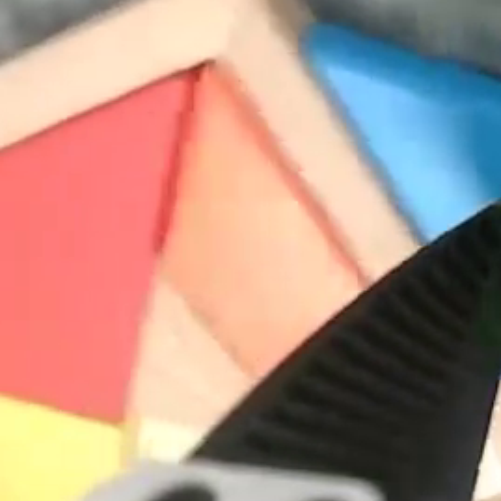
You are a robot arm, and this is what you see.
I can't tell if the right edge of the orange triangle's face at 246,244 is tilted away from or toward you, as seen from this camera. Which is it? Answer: Toward.
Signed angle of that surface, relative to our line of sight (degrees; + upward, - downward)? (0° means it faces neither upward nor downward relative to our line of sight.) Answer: -39
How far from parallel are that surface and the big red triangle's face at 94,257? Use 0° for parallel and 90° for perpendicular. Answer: 3°.
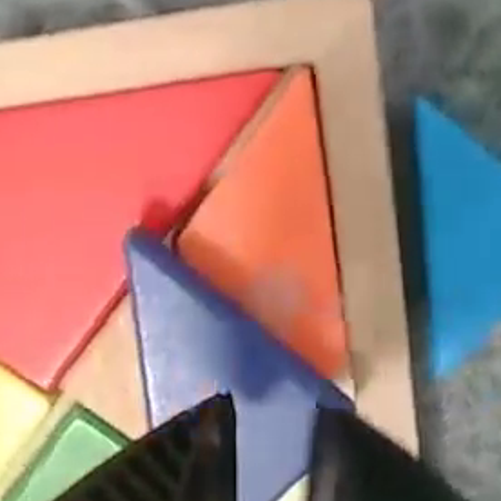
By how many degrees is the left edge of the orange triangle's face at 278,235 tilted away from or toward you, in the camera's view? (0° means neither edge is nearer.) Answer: Away by 6°.
